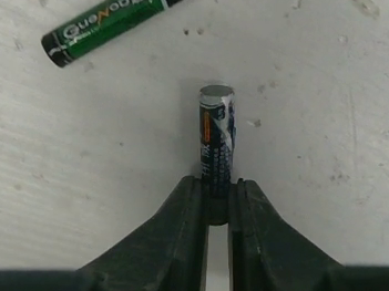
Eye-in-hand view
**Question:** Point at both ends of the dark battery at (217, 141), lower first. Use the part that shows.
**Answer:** (217, 198) and (216, 85)

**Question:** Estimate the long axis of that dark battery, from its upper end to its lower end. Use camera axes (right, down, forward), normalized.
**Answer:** x=0.03, y=0.92, z=0.40

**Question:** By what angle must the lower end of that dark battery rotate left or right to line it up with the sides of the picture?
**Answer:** Turn it left by 1 degree

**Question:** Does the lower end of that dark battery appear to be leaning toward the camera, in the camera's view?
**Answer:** No

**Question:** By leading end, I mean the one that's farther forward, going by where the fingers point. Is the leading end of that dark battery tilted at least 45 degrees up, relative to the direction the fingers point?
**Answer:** Yes

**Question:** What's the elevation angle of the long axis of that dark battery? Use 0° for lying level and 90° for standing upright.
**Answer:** 2 degrees

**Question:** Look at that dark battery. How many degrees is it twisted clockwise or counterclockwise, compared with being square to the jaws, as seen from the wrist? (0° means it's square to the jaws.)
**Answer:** 0 degrees

